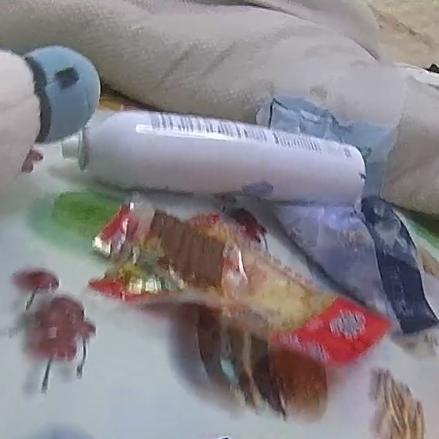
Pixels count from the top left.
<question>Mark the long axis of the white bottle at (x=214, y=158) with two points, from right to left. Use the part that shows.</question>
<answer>(x=364, y=182) and (x=62, y=148)</answer>
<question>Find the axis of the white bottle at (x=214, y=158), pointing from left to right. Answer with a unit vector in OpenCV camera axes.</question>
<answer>x=0.94, y=0.08, z=0.33</answer>
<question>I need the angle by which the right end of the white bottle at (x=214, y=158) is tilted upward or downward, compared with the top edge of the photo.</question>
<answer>down by 6 degrees</answer>
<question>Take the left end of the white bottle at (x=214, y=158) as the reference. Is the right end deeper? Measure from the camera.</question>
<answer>yes</answer>
